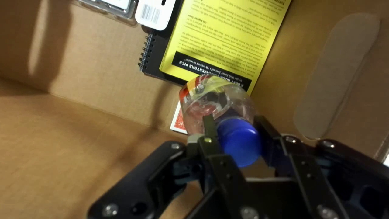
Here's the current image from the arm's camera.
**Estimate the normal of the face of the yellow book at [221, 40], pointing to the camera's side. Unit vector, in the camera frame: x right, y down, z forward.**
x=0.11, y=0.25, z=-0.96

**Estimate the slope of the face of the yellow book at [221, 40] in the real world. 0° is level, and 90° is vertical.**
1°.

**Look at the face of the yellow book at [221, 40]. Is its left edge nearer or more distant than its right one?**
Nearer.

